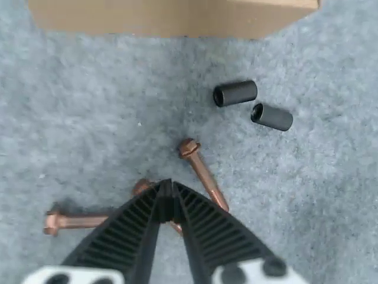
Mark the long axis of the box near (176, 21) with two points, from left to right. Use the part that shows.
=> (31, 19) and (316, 23)
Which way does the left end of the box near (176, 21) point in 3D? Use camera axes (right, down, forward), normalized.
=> (-0.99, 0.05, -0.15)
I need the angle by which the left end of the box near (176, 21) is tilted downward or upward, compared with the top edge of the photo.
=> up by 1 deg
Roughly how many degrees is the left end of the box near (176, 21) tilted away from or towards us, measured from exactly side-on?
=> towards by 8 deg
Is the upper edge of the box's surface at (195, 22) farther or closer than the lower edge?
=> closer
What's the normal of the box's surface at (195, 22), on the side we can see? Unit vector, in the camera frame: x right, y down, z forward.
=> (0.04, 1.00, 0.07)
